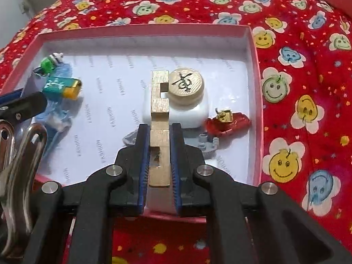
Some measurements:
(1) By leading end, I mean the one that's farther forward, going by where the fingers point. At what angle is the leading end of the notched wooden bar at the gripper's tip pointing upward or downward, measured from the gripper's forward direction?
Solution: Upward by 34°
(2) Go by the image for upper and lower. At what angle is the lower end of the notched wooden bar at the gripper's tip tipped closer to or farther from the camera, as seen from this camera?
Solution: Closer to the camera by 30°
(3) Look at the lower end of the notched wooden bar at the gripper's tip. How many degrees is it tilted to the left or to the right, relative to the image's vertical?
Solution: To the right by 1°
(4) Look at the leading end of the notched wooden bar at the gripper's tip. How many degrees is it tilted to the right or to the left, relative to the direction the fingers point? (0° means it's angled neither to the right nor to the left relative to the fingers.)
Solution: To the left by 1°
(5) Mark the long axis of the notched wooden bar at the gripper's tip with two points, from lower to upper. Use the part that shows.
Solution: (x=160, y=187) and (x=159, y=70)
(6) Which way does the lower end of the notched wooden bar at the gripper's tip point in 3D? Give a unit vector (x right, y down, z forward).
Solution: x=0.05, y=0.90, z=-0.44
